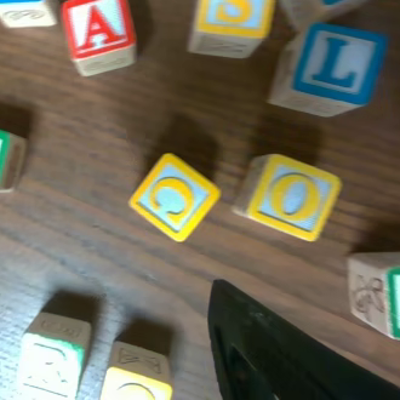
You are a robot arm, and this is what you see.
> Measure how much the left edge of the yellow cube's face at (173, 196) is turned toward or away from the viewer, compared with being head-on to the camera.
4° toward
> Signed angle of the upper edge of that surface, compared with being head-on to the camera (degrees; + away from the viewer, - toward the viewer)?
-3
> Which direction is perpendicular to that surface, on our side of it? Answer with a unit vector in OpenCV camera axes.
x=0.13, y=0.05, z=-0.99
